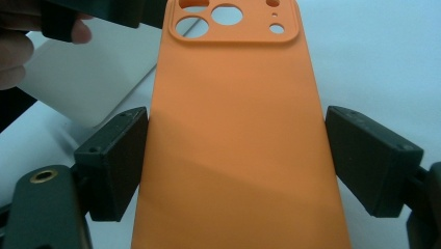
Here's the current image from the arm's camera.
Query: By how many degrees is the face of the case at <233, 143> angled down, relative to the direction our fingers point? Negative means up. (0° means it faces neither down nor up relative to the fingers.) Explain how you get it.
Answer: Normal (right, down, forward): [-0.01, -0.35, -0.93]
Fingers: [-0.01, -0.31, 0.95]
Result: -39
